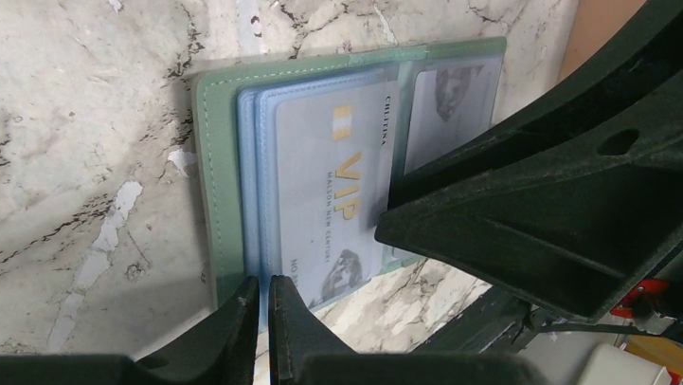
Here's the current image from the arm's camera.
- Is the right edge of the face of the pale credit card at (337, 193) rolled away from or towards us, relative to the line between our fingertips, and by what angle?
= 34 degrees away.
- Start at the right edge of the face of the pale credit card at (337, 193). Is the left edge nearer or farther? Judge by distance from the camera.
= Nearer.
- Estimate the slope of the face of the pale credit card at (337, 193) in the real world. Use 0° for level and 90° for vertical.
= 2 degrees.
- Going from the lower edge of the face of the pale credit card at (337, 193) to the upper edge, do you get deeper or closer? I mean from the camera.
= Closer.
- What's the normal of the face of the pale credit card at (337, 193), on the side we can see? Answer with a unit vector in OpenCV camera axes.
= (0.66, 0.28, -0.69)
